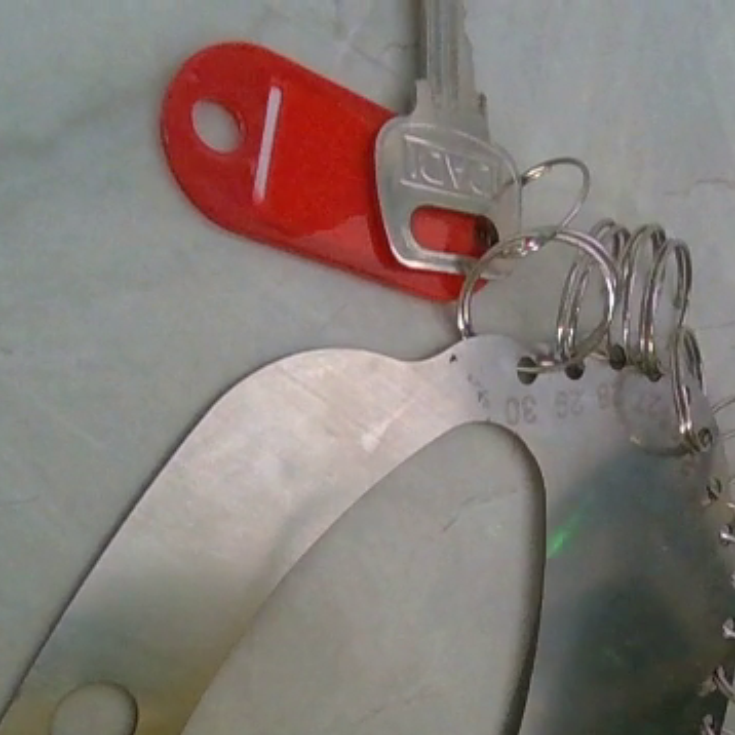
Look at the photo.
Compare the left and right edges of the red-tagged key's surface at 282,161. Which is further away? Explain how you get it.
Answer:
Normal (right, down, forward): (0.48, -0.05, -0.88)
Result: right
